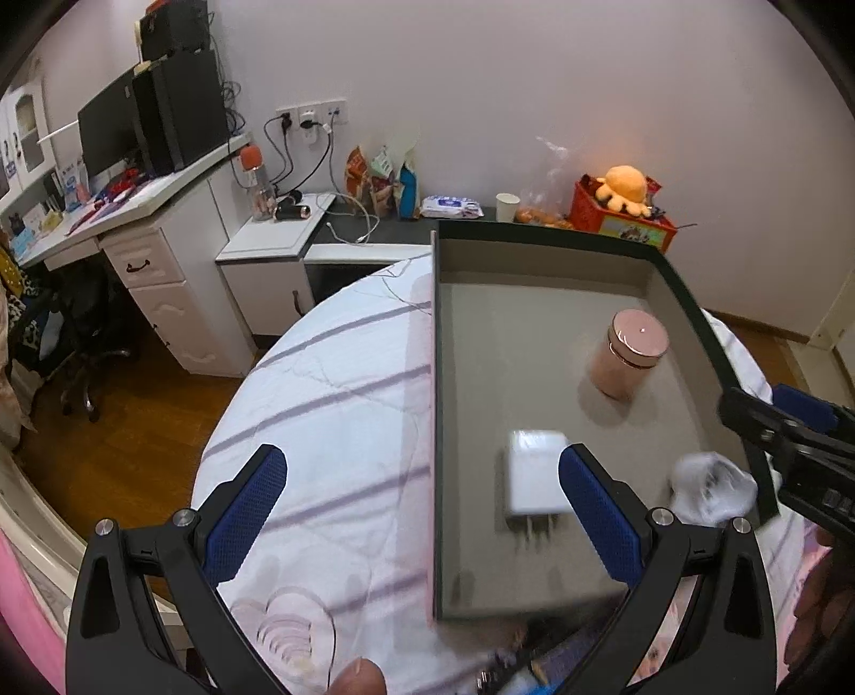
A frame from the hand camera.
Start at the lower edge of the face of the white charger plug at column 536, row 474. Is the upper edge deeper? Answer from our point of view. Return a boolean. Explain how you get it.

Normal (right, down, forward): (0.01, -0.60, -0.80)
Result: True

